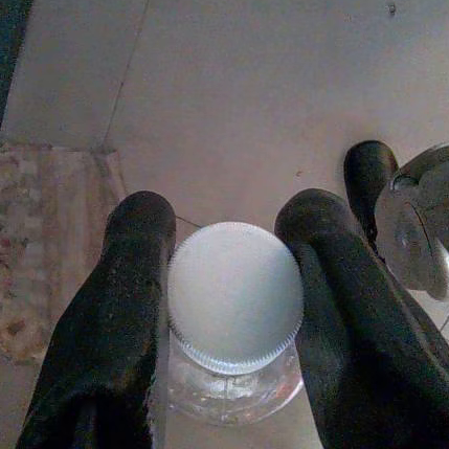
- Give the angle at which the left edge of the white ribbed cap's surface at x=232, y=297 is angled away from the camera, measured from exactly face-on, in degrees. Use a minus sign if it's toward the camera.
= -6
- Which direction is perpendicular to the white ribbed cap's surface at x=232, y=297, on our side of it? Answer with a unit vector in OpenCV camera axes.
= x=0.08, y=-0.28, z=-0.96
